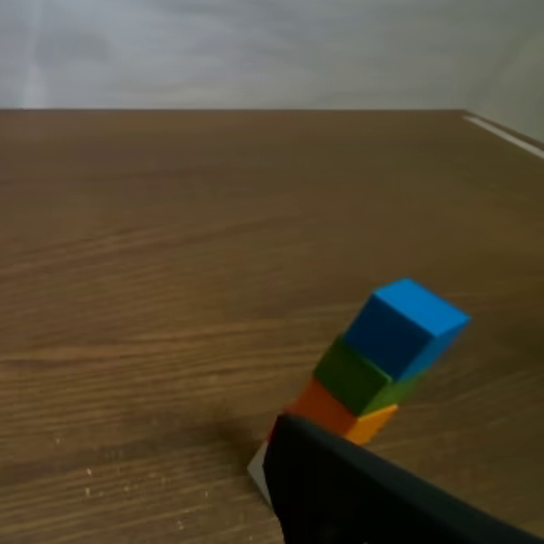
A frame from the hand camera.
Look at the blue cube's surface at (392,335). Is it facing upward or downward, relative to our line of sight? downward
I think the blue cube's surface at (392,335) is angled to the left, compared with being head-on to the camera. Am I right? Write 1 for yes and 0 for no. 1
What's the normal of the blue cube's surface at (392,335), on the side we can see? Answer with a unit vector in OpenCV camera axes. (-0.66, 0.18, -0.73)
